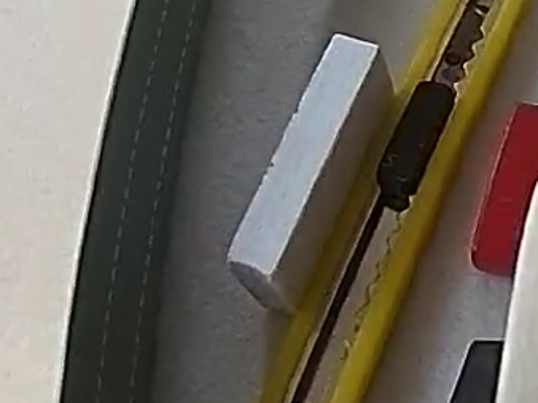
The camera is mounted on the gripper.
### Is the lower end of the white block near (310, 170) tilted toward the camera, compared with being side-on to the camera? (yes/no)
Yes.

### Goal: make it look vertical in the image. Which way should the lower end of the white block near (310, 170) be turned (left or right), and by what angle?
Turn it right by 25°.

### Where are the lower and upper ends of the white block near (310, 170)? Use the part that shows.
(251, 300) and (373, 42)

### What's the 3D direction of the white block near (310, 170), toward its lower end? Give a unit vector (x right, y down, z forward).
x=-0.42, y=0.86, z=-0.30

